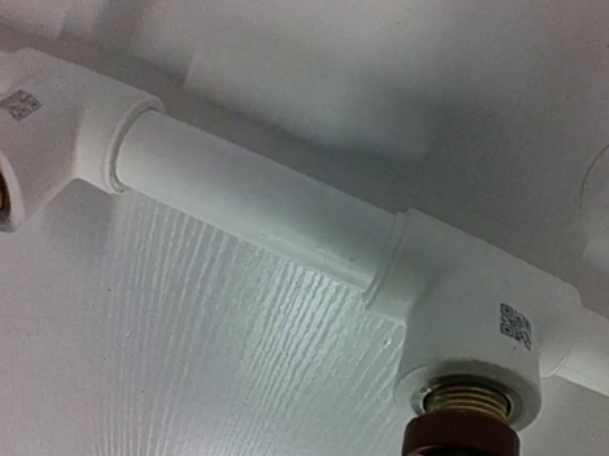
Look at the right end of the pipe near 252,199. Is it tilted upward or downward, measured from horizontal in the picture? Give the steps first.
Ends: right 381,259; left 123,140
Result: Down.
